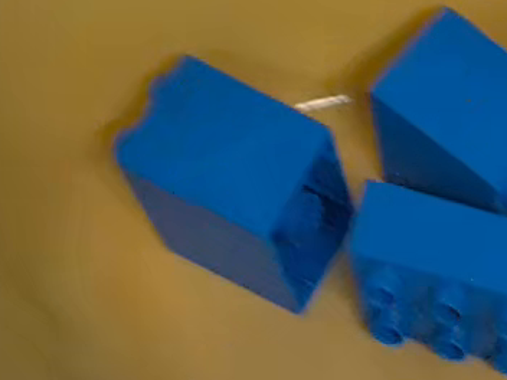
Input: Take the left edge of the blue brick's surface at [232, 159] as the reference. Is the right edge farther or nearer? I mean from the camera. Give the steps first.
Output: Normal (right, down, forward): x=-0.24, y=-0.54, z=-0.81
Result: Nearer
